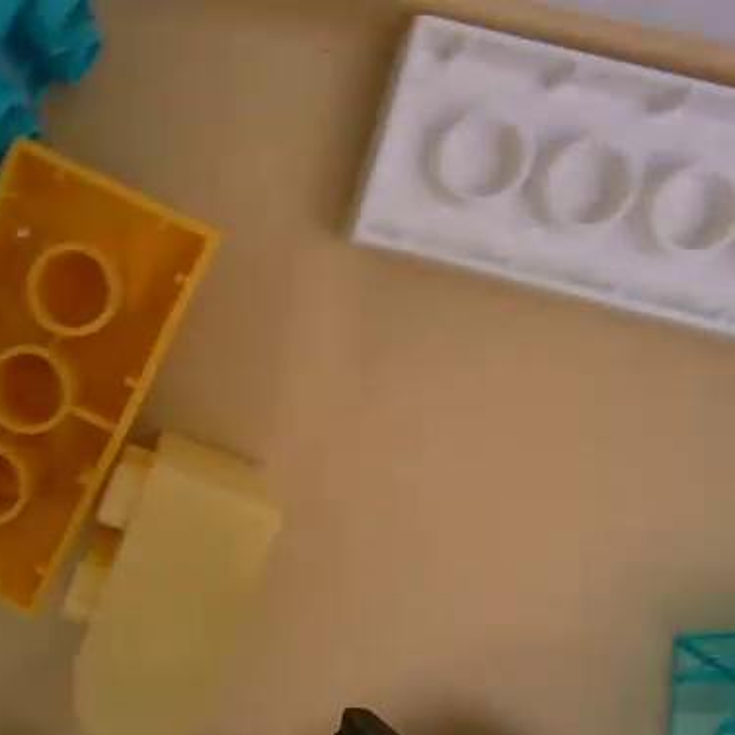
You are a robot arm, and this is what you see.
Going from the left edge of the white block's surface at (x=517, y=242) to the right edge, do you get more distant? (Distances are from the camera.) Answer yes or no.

Yes

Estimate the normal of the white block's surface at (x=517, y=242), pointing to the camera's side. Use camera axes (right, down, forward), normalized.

[0.19, 0.05, -0.98]

